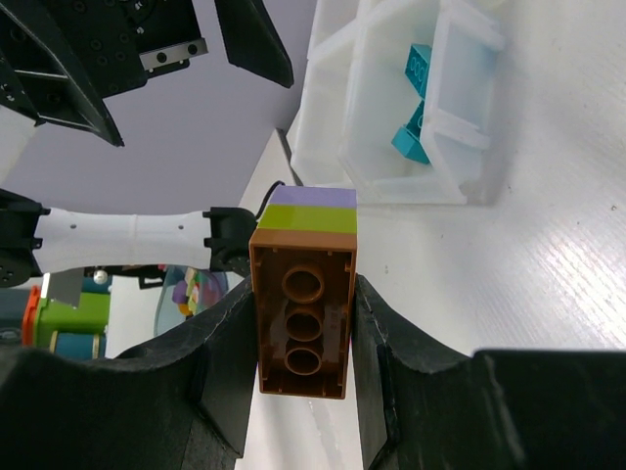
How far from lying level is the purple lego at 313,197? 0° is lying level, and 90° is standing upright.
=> 58°
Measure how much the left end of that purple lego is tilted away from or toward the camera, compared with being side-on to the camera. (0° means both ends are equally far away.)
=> 2° away from the camera
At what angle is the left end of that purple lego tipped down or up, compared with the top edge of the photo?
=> 3° up
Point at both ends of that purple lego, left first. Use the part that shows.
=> 270,194 and 356,199
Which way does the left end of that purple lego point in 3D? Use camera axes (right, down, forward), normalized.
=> [-1.00, -0.06, 0.04]
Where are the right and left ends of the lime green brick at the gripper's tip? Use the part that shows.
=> 356,221 and 258,216
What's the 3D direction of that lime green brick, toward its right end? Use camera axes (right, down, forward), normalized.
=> [1.00, 0.05, -0.08]
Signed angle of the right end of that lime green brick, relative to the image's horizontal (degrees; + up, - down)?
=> -3
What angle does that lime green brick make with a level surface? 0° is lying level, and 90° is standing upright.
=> 56°
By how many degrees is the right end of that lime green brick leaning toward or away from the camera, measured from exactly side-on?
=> 6° toward the camera
